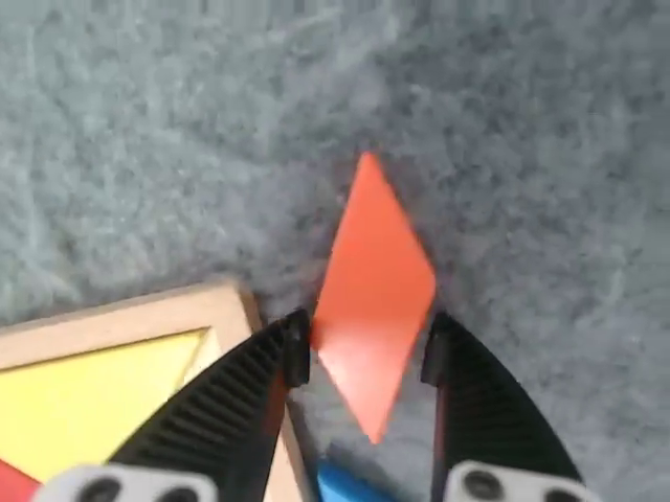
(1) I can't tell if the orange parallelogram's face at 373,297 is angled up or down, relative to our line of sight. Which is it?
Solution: down
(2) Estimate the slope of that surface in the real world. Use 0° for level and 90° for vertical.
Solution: 5 degrees
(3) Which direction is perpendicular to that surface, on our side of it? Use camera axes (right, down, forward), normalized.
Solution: [-0.20, 0.26, -0.94]
